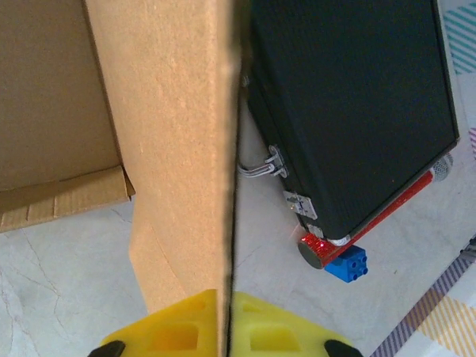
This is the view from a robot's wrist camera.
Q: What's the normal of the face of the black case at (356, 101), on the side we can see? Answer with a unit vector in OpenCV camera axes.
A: x=0.47, y=0.16, z=-0.87
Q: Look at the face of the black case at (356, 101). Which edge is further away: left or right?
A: the right edge
